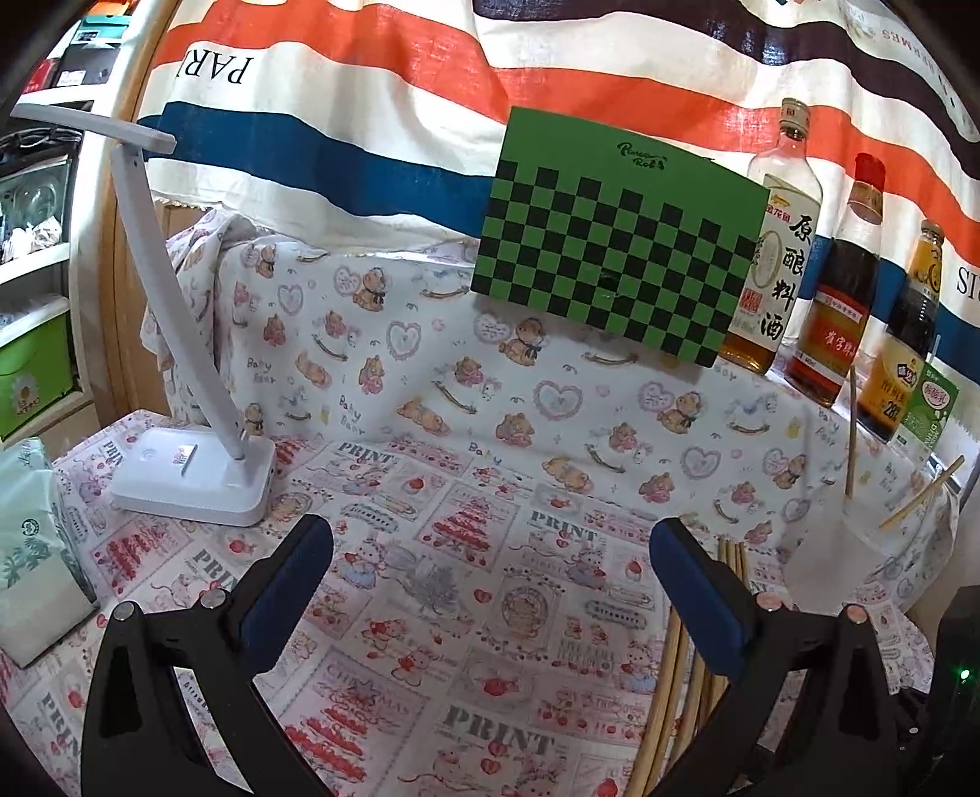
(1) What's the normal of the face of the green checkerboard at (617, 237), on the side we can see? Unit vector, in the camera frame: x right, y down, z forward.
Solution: [-0.26, 0.43, -0.87]
